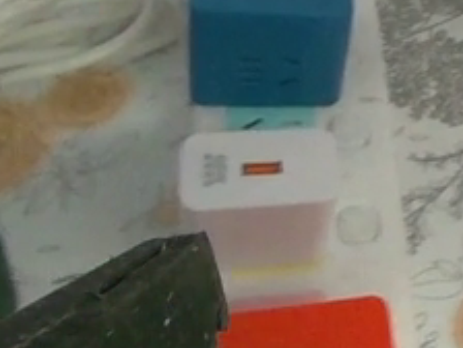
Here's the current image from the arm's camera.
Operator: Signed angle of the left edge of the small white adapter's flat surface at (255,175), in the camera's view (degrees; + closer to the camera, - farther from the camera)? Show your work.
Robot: Normal (right, down, forward): x=0.03, y=-0.47, z=-0.88
Result: 3
